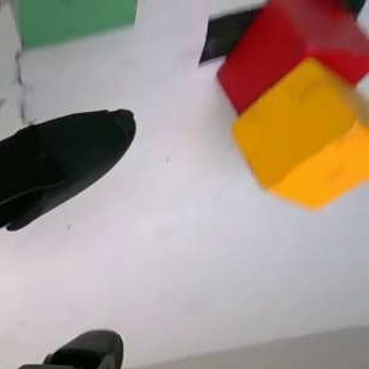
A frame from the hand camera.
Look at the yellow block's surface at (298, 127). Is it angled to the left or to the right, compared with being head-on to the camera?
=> left
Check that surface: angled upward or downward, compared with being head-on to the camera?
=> up
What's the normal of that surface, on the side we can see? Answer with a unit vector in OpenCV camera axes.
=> x=-0.62, y=-0.23, z=-0.76
